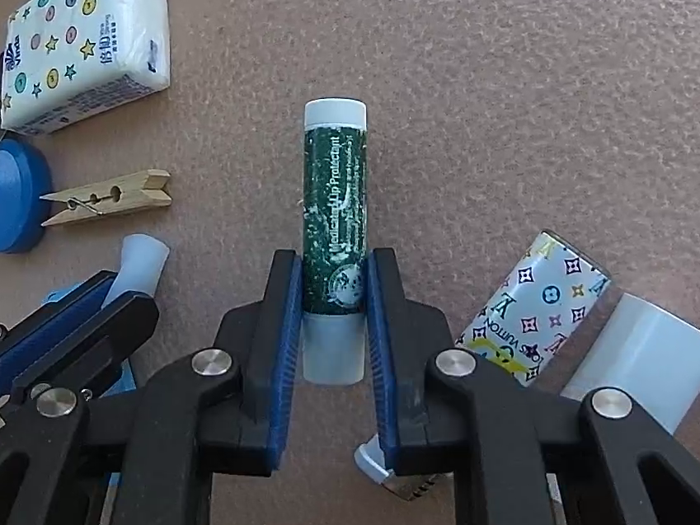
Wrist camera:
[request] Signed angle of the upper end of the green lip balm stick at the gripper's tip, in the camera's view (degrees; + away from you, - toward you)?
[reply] -3
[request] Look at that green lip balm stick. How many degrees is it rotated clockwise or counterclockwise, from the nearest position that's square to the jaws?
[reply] CW by 1 degree
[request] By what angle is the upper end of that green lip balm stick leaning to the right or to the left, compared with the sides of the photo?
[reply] right by 1 degree
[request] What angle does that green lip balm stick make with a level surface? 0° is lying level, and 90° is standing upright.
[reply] 3 degrees
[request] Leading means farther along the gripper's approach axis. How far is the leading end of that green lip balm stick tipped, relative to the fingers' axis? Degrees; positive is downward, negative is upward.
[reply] -66
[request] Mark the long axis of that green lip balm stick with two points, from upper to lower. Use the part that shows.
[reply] (335, 98) and (332, 385)
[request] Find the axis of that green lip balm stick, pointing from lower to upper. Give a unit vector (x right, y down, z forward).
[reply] [0.01, -1.00, -0.09]
